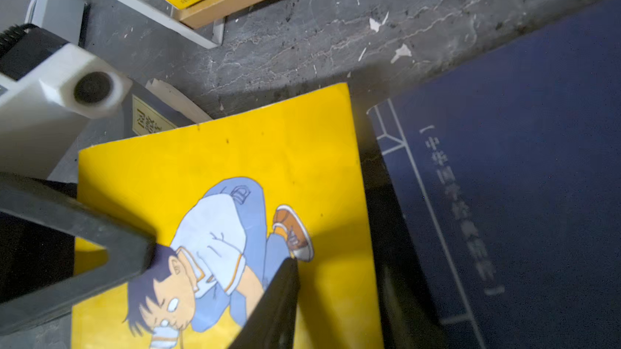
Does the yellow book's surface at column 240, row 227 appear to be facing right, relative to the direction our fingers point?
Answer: No
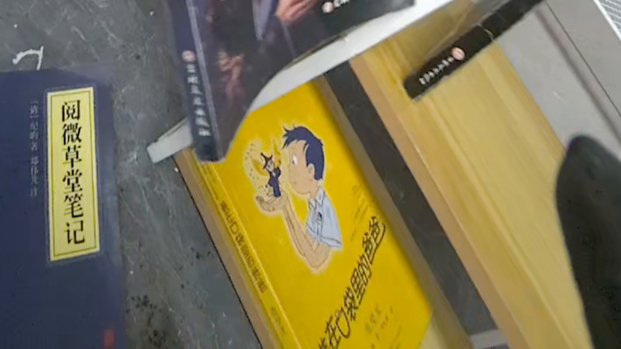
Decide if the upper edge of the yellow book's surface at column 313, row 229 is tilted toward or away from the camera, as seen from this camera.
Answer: Away from the camera
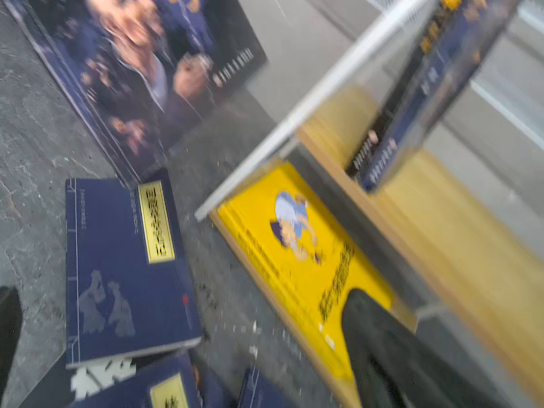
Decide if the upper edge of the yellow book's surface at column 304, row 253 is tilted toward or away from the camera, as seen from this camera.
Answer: Away from the camera
